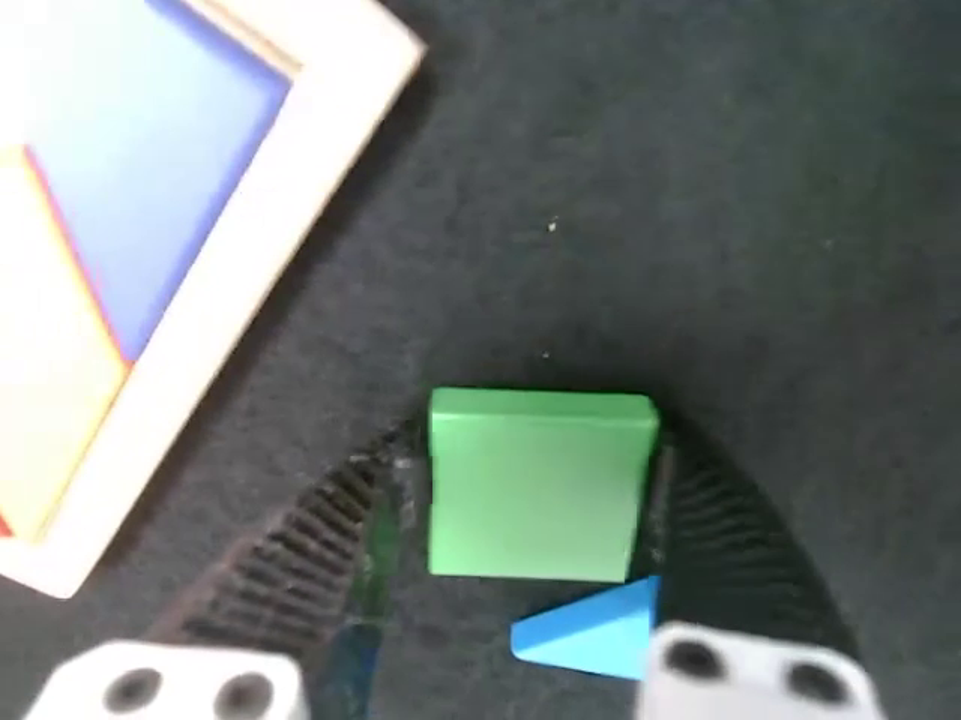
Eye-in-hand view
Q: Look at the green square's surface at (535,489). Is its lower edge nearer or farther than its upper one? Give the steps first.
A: Normal (right, down, forward): (-0.03, 0.52, -0.86)
Result: Farther.
